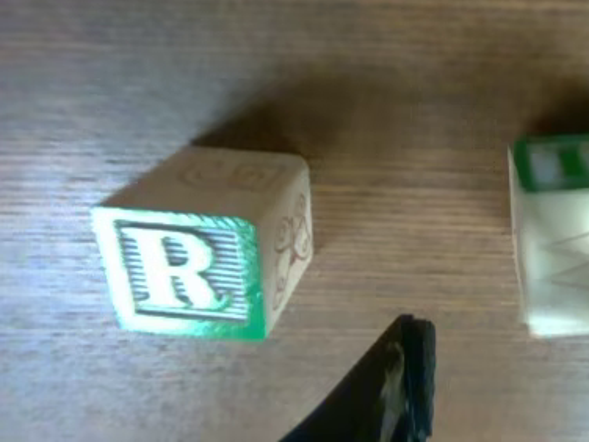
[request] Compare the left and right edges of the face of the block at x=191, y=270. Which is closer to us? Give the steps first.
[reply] Normal (right, down, forward): x=-0.33, y=0.47, z=-0.82
Result: the right edge
